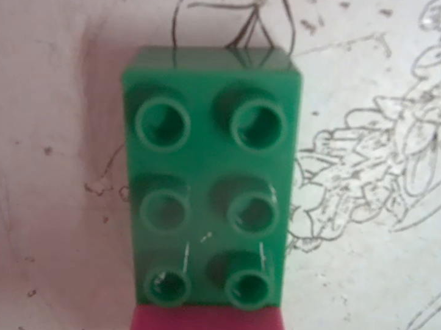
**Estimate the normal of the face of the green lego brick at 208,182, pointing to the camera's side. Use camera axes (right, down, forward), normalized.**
[-0.01, 0.39, -0.92]

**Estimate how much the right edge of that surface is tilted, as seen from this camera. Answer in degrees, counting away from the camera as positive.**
-2

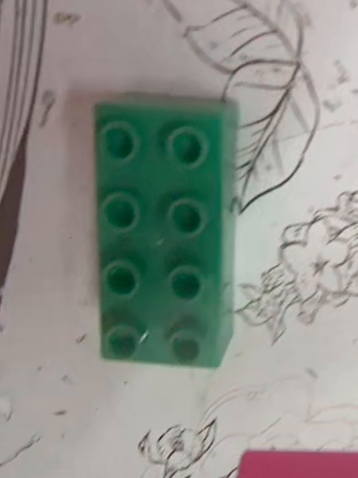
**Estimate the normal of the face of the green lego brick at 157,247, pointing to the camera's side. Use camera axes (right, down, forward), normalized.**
[-0.24, 0.28, -0.93]

